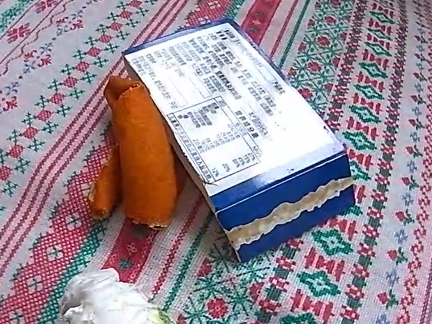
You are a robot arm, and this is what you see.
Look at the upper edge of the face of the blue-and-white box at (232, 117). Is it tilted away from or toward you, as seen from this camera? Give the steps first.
Normal (right, down, forward): x=0.04, y=-0.54, z=-0.84
Result: away

